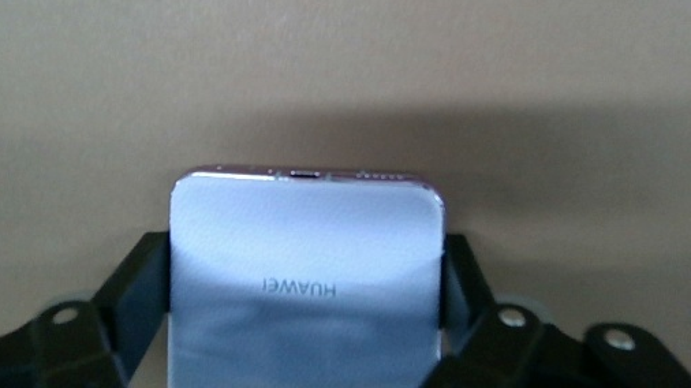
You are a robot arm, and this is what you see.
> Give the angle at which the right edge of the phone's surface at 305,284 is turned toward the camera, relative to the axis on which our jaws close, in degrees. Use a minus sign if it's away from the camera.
4
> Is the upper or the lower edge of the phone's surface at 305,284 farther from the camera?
the lower edge
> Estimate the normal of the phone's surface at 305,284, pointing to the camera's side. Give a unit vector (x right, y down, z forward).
[-0.07, 0.22, -0.97]
